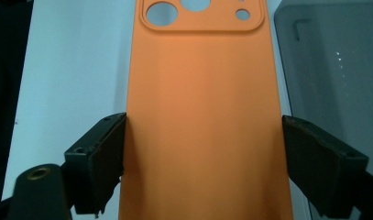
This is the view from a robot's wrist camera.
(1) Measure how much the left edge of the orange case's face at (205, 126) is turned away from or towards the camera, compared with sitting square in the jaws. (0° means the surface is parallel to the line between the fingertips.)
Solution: 1° away
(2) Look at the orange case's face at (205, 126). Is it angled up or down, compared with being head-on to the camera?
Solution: Up
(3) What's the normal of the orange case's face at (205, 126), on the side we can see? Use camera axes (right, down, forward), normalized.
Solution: x=0.01, y=-0.24, z=-0.97
